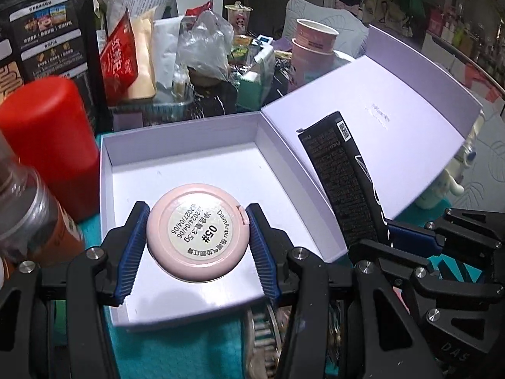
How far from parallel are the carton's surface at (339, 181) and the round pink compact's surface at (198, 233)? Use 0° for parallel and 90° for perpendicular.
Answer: 71°
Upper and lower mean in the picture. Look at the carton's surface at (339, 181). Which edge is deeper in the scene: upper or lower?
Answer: lower
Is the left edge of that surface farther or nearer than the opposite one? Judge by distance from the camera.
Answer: farther
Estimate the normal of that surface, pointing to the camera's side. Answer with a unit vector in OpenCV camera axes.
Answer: (-0.59, 0.36, -0.72)
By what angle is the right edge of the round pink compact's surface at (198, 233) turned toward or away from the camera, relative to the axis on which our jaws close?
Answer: away by 1°
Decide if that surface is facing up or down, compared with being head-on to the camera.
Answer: up
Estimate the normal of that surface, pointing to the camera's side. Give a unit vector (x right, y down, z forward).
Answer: (0.24, -0.43, -0.87)
